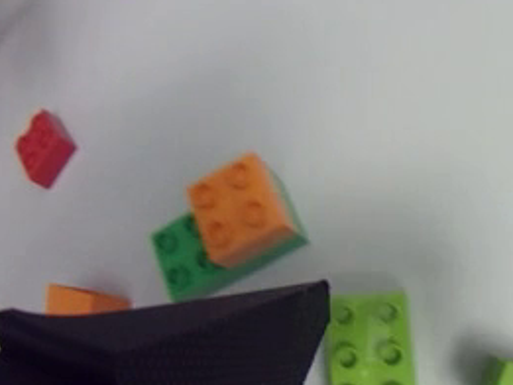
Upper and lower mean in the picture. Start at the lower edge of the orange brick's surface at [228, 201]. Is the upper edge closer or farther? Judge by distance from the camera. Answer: Farther
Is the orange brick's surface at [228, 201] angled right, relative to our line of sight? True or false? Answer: False
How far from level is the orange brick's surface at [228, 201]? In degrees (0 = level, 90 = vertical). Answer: 0°
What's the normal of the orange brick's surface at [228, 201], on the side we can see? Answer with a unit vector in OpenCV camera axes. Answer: [-0.35, -0.28, -0.89]
